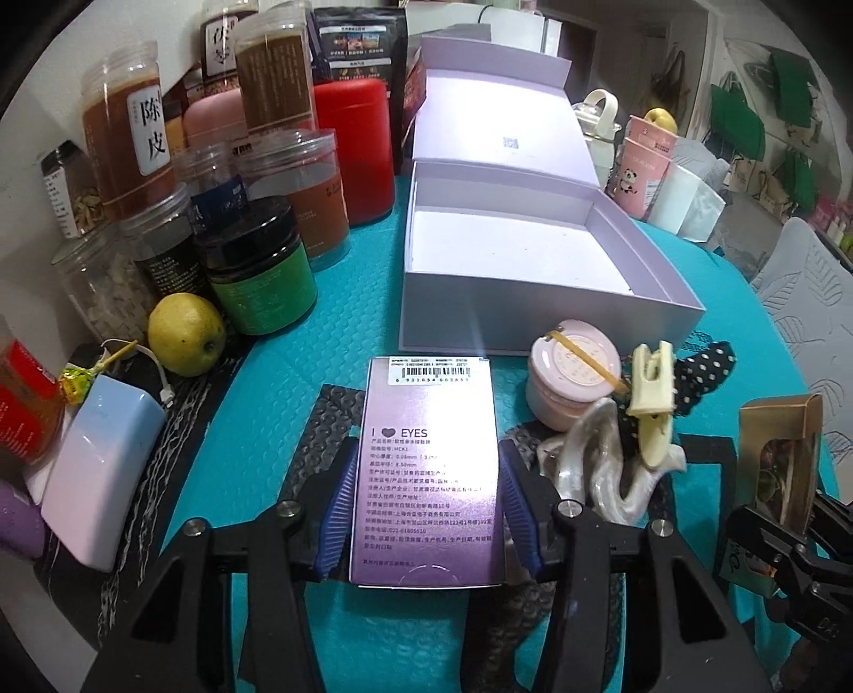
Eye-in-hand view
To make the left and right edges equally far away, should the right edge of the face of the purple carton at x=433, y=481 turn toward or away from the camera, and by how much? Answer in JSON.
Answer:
{"turn": "toward", "degrees": 4}
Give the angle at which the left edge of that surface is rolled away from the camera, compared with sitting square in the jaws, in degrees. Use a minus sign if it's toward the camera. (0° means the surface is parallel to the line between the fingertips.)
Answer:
-2
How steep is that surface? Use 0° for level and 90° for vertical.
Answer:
6 degrees
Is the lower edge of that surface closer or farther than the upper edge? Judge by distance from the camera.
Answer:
closer
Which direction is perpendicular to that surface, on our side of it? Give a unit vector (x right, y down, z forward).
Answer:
[0.05, -0.60, -0.80]
